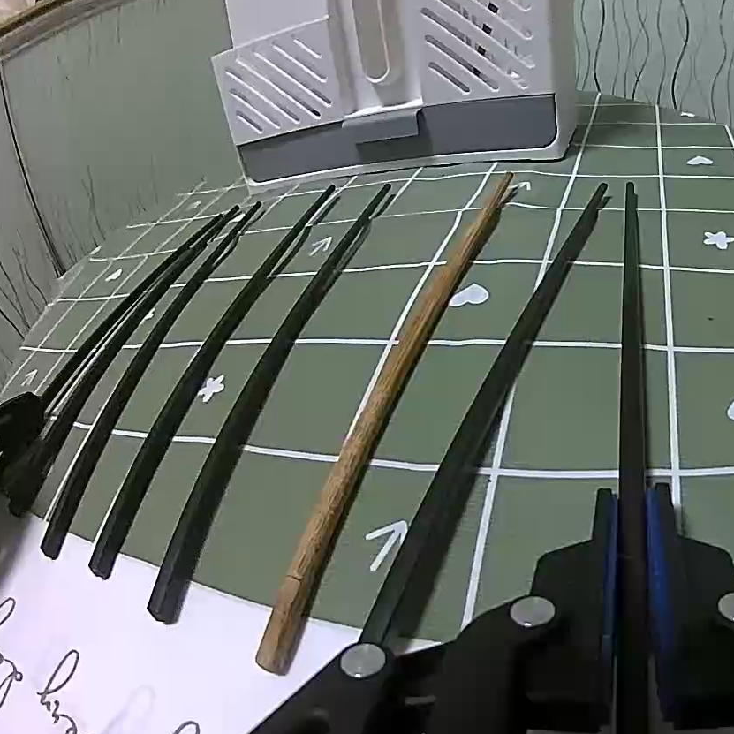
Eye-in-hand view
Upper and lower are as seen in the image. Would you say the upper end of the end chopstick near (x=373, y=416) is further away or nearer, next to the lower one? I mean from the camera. Further away
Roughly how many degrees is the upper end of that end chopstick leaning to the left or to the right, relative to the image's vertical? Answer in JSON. {"direction": "right", "degrees": 27}
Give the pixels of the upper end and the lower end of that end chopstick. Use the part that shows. (x=515, y=176) and (x=268, y=670)
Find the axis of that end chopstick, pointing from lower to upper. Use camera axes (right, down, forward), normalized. (0.42, -0.70, 0.58)
